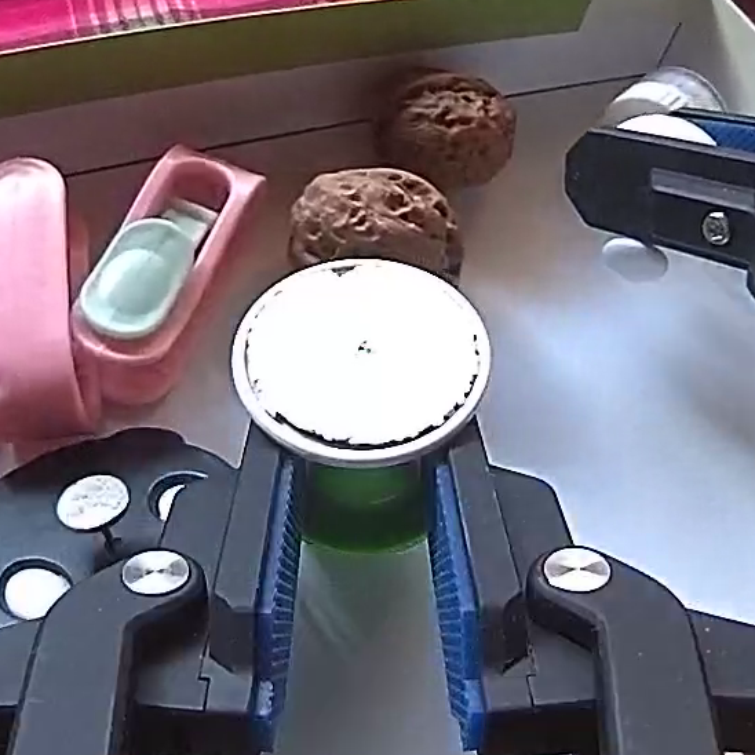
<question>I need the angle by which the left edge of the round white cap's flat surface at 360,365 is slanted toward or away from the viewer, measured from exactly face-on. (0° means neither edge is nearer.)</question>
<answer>Toward by 1 degree</answer>
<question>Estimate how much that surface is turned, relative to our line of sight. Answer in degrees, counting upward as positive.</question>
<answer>35</answer>
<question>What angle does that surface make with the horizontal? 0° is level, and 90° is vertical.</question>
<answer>11 degrees</answer>
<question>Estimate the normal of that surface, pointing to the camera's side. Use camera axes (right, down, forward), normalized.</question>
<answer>(0.03, -0.55, -0.83)</answer>
